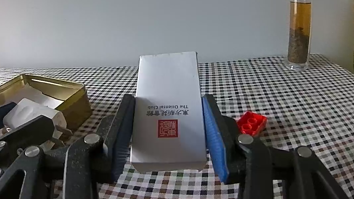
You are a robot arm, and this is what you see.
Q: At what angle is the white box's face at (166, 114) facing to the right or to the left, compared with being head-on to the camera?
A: Left by 6 deg.
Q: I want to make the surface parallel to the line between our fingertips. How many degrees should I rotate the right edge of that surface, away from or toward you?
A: Turn it away from me by 6 deg.
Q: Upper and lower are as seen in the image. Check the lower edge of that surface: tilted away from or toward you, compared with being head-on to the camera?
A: Toward.
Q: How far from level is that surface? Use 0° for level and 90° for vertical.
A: 33 deg.
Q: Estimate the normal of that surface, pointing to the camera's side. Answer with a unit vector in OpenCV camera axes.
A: [-0.05, -0.44, -0.89]
